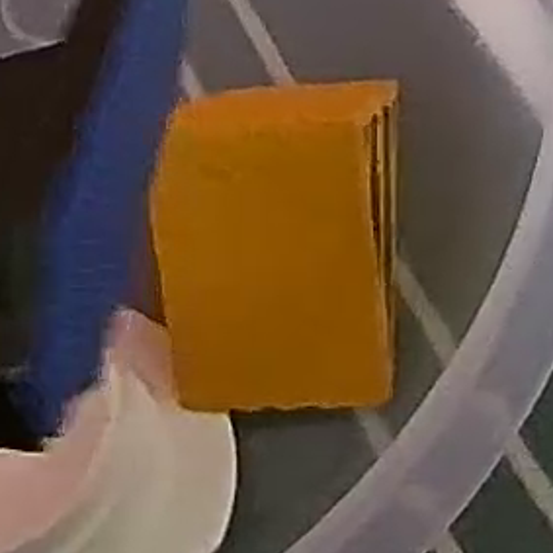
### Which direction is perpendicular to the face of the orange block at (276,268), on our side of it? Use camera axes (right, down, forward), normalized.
(-0.07, 0.23, -0.97)

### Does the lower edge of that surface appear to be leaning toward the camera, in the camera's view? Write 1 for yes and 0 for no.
0

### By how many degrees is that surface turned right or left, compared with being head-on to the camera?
Left by 4 degrees

